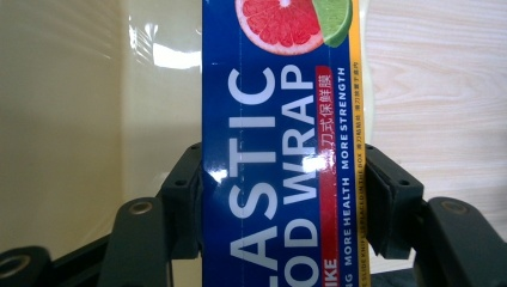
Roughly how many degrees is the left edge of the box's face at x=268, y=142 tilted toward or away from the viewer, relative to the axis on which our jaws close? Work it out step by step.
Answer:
Normal (right, down, forward): x=0.04, y=-0.05, z=-1.00
Line between the fingertips: x=1.00, y=0.00, z=0.00
Result: 2° toward the viewer
